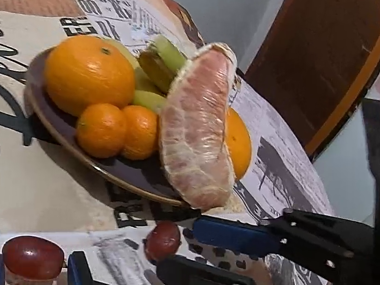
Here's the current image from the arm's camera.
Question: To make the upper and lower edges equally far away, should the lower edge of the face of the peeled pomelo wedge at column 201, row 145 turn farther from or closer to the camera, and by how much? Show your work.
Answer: Normal (right, down, forward): x=0.13, y=-0.09, z=-0.99
Result: turn it farther from the camera by 5 degrees

